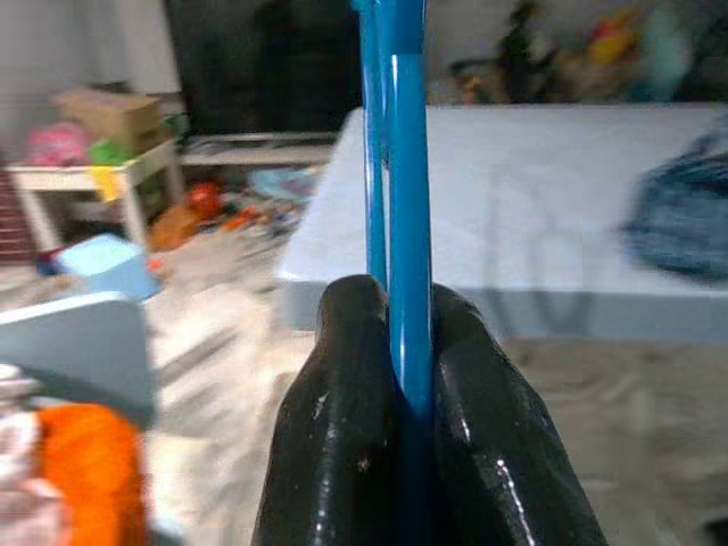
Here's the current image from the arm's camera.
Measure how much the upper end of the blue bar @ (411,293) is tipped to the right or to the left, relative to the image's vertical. 1° to the left
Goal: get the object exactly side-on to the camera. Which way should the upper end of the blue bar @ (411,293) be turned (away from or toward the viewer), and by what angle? Turn it 21° toward the viewer
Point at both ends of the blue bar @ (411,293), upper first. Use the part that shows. (405,54) and (416,545)
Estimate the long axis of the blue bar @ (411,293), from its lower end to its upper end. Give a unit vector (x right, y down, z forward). x=0.01, y=-0.95, z=0.32
